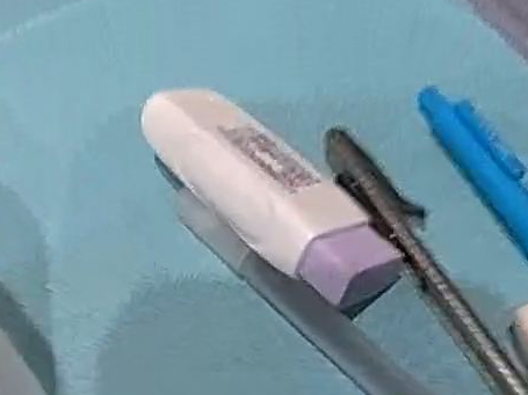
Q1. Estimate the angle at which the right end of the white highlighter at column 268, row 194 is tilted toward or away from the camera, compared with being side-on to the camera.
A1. Toward by 31 deg.

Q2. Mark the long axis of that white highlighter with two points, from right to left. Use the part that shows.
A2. column 384, row 293 and column 153, row 93

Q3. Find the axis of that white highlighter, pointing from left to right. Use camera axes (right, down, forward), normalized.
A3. [0.66, 0.57, -0.49]

